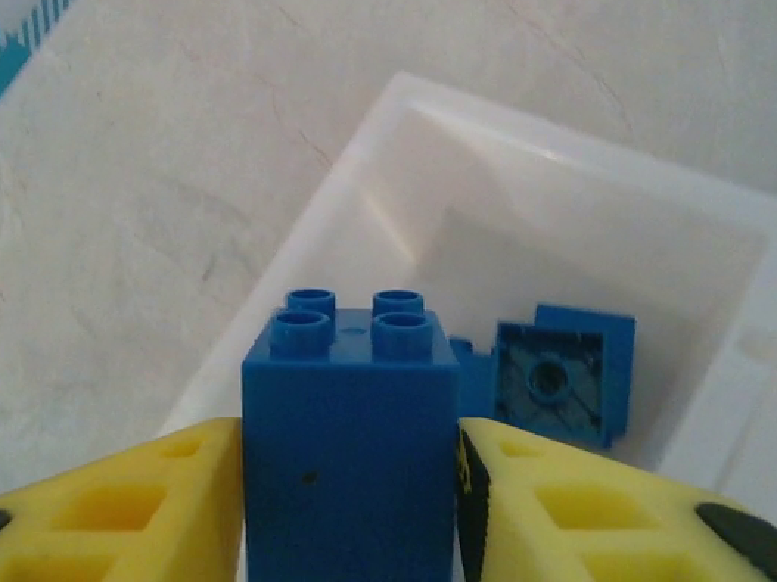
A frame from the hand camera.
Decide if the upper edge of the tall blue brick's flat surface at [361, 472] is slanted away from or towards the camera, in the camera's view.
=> Towards
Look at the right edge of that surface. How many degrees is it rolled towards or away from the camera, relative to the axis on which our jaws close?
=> Towards by 3°
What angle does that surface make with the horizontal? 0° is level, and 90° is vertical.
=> 33°
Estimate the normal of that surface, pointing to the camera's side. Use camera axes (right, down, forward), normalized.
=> (0.03, 0.20, -0.98)
